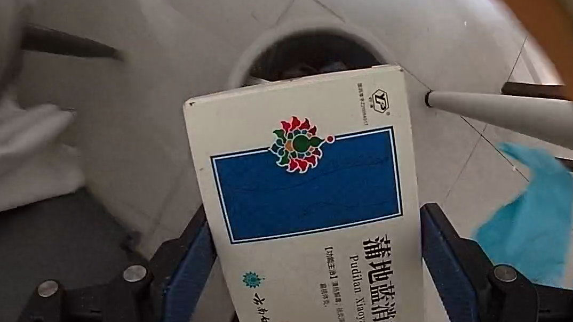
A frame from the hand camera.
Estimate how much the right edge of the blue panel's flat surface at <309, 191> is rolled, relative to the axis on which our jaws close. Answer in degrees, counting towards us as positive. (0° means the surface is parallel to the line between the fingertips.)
-3

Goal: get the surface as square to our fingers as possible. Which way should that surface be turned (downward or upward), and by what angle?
turn it down by 9°

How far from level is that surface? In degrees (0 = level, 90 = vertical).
10°

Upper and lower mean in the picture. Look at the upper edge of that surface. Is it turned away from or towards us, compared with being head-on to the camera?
towards

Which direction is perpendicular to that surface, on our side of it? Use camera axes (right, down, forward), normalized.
[-0.02, 0.25, -0.97]

